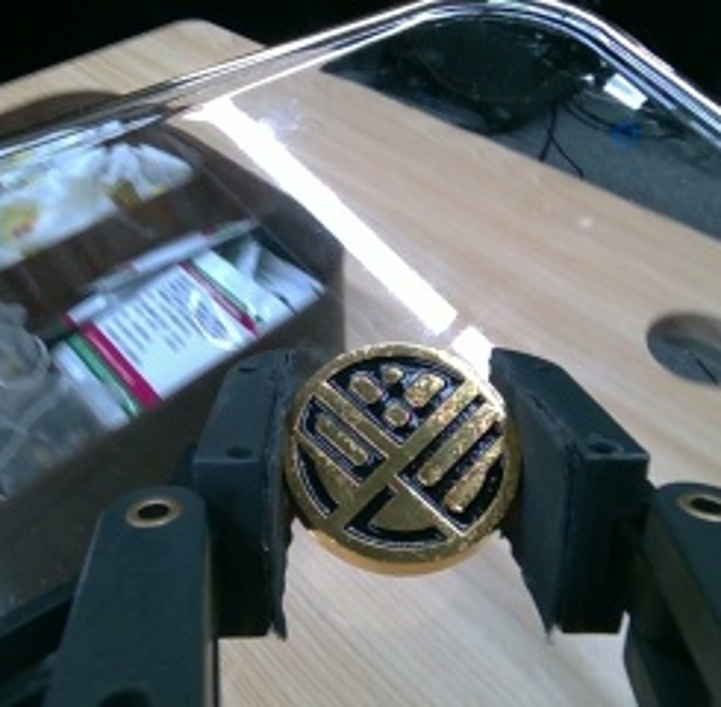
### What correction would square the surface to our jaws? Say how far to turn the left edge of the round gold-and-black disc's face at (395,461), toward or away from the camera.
Turn it toward the camera by 3 degrees.

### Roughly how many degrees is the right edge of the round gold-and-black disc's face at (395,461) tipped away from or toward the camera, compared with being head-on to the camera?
Away from the camera by 3 degrees.

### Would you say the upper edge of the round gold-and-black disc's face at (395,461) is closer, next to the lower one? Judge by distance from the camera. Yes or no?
No.

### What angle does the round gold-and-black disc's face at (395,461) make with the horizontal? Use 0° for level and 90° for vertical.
6 degrees.

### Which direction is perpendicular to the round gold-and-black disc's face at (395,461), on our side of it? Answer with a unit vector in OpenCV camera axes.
(0.00, -0.59, -0.81)

